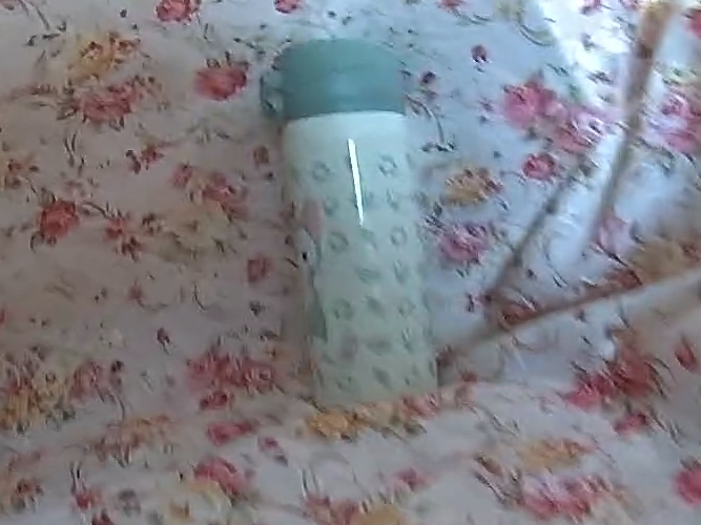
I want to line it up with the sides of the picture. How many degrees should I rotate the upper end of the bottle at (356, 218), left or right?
Turn it right by 8 degrees

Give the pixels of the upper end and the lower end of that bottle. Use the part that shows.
(328, 39) and (378, 401)

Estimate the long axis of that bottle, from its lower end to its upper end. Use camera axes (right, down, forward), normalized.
x=-0.11, y=-0.99, z=-0.03

